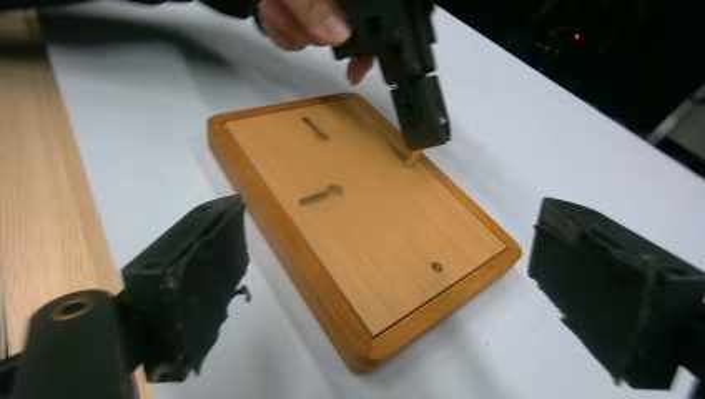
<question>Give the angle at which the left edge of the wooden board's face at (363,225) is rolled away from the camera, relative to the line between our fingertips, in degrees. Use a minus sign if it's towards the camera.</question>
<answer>-13</answer>
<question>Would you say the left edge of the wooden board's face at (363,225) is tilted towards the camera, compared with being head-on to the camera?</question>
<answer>Yes</answer>
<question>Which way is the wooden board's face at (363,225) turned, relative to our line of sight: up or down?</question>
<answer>Up</answer>
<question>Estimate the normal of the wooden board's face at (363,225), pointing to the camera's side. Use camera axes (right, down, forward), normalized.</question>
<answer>x=0.23, y=-0.67, z=-0.70</answer>
